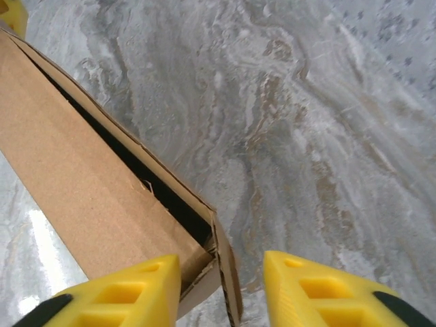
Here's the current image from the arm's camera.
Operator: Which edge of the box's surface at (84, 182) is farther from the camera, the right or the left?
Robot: the left edge
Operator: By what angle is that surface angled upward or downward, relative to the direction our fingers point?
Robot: 44 degrees upward
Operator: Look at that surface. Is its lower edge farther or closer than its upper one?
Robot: closer
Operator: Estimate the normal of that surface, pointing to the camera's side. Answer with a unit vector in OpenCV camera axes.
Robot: x=-0.16, y=-0.31, z=-0.94
